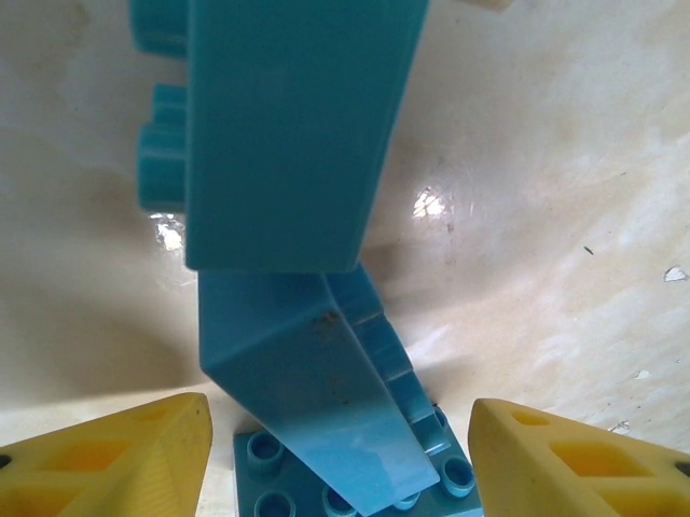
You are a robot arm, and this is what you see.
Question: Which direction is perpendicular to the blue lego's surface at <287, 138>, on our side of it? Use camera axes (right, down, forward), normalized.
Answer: x=0.22, y=0.58, z=-0.78

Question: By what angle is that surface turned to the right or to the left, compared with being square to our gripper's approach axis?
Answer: To the right by 13°

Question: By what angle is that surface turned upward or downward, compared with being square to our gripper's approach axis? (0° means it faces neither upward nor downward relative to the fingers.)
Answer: Downward by 11°

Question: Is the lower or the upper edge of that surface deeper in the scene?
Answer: The lower edge

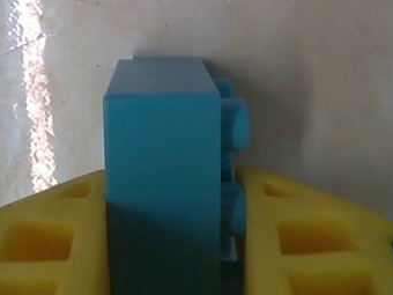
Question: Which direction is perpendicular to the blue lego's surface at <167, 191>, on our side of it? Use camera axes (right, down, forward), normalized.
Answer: x=-0.05, y=0.36, z=-0.93

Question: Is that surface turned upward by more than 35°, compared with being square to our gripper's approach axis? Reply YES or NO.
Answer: NO

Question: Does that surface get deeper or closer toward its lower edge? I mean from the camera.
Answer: Deeper

